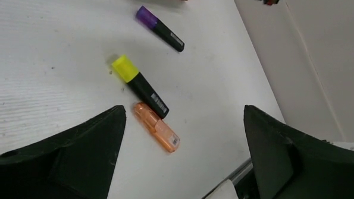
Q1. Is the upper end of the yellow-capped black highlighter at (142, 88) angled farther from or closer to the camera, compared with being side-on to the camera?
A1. Closer

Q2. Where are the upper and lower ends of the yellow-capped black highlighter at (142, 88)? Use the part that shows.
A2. (117, 59) and (166, 115)

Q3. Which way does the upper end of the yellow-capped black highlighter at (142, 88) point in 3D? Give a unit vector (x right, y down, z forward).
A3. (-0.60, -0.73, -0.33)

